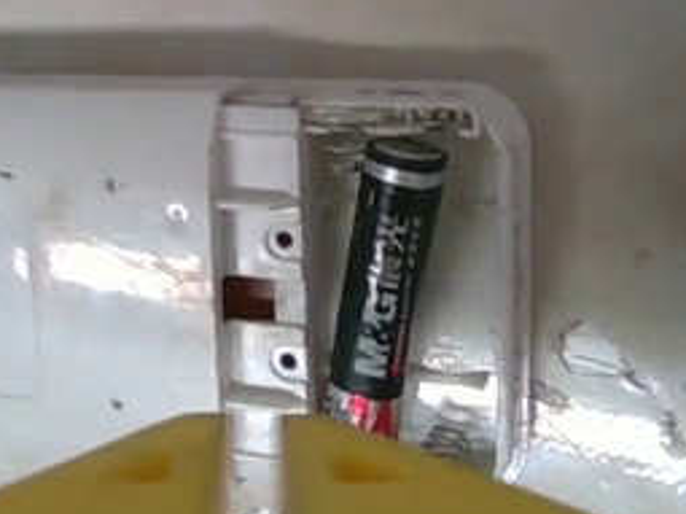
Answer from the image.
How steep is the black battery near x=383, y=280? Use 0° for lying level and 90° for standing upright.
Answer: 2 degrees
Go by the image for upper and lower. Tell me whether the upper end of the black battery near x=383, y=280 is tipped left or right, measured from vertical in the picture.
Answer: right
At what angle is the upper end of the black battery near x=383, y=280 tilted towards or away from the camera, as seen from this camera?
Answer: towards by 22 degrees
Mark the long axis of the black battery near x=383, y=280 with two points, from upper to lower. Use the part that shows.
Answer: x=412, y=137 and x=353, y=428
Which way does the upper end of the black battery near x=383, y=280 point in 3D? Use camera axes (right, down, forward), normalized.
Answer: [0.19, -0.92, -0.36]
